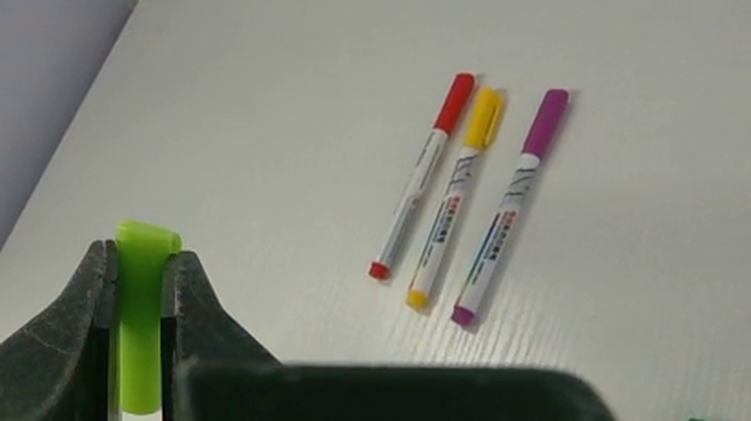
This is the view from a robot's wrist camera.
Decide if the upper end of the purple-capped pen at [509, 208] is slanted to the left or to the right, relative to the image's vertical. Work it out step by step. Ends: upper [561, 88]; lower [459, 324]
Result: Right
